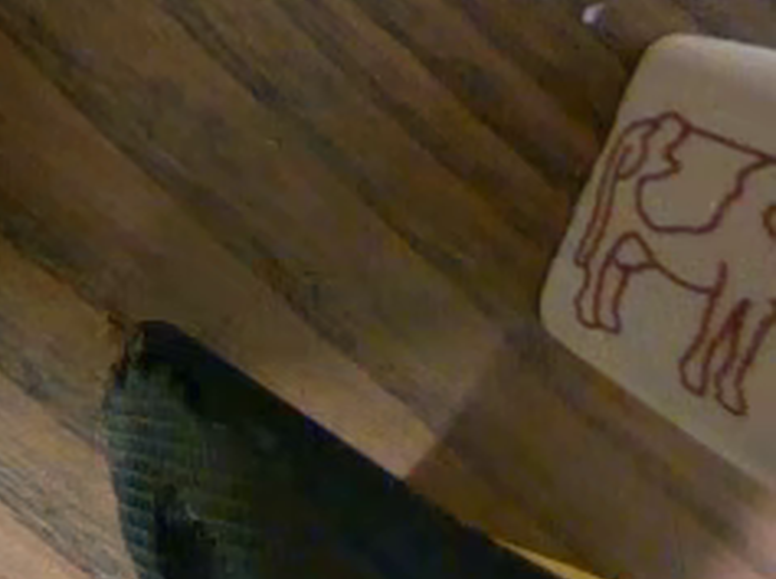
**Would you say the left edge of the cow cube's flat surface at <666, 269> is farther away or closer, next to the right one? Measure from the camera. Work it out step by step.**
Normal (right, down, forward): (-0.81, -0.11, -0.58)
Result: Farther away

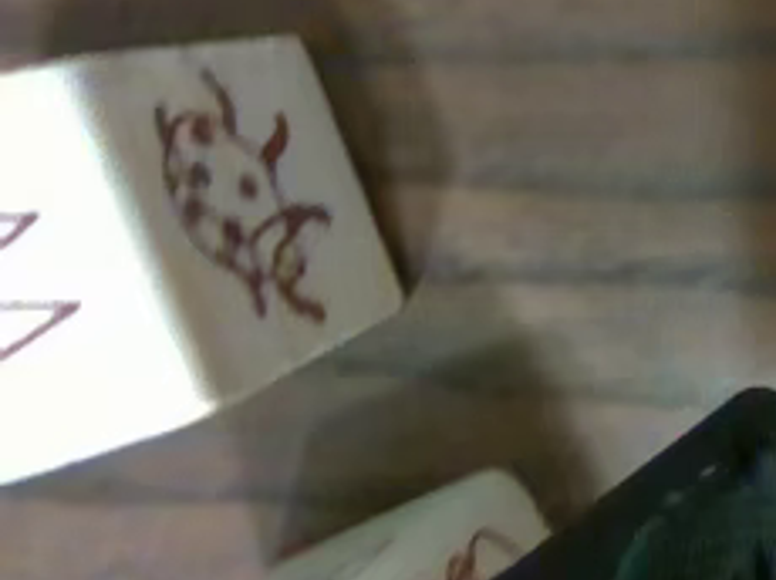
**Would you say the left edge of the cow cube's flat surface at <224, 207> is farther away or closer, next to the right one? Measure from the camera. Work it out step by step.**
Normal (right, down, forward): (0.80, -0.25, -0.55)
Result: Closer

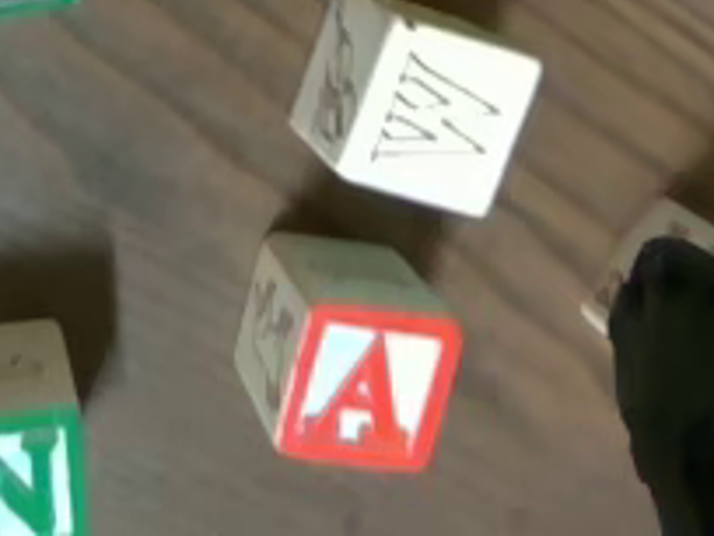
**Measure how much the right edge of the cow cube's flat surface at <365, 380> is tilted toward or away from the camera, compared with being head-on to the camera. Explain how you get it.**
Normal (right, down, forward): (0.31, 0.45, -0.84)
Result: 21 deg away

